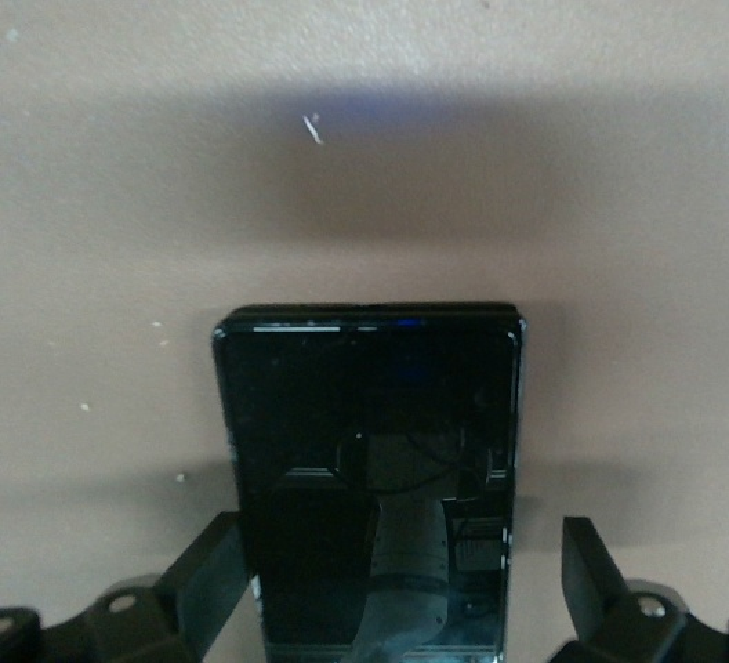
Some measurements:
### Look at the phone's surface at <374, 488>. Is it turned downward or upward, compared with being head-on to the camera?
Down

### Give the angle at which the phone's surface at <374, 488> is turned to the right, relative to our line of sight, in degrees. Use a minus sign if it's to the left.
-7

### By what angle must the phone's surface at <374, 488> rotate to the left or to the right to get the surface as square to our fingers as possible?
0 degrees

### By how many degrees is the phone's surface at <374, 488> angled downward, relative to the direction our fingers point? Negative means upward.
14

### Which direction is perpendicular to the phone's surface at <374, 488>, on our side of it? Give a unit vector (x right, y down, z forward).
(-0.12, 0.35, -0.93)

